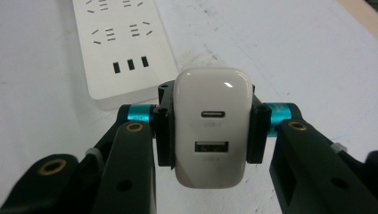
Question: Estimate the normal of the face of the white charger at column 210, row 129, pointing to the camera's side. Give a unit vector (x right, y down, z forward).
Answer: (0.00, 0.20, -0.98)

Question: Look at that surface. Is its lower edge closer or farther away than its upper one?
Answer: farther away

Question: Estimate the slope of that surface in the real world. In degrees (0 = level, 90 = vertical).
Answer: 33 deg

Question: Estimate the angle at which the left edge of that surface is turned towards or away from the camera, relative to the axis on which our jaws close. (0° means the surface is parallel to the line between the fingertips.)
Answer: 1 deg away

